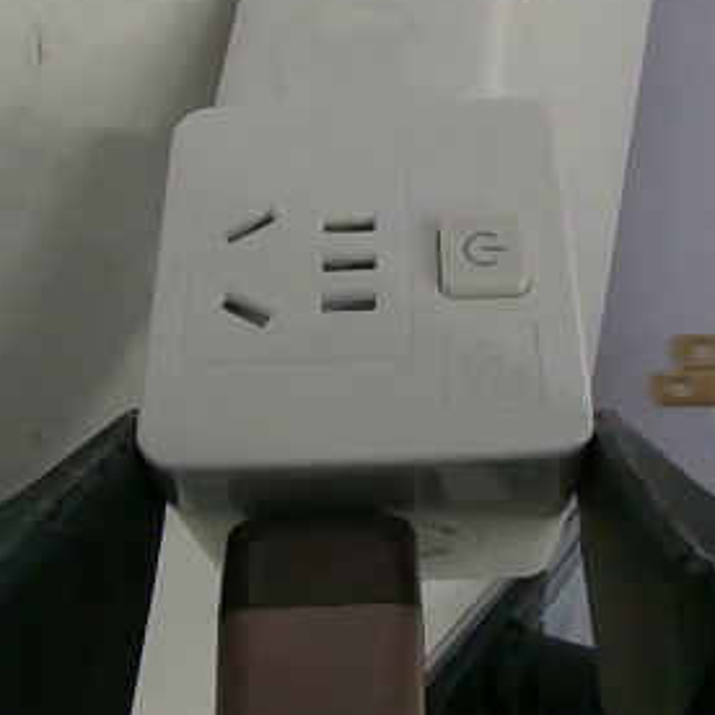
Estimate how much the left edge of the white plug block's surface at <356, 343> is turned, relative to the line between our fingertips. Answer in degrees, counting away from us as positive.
1
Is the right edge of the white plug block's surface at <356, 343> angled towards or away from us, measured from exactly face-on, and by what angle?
5 degrees towards
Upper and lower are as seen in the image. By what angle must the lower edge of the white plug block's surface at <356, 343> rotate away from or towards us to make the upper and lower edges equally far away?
turn it 27 degrees away from us
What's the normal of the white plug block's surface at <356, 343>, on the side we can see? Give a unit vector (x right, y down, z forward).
(-0.07, -0.44, -0.90)
